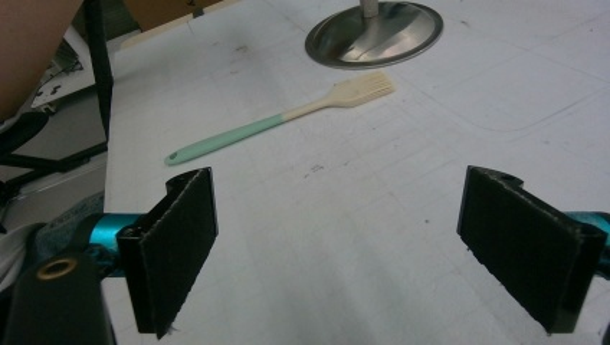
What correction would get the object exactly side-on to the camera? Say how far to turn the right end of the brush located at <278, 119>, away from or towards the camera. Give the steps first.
Ends: right <390, 77>; left <165, 161>
Axis, left to right (right, down, forward): [0.93, -0.36, 0.03]
Result: turn it 1° towards the camera
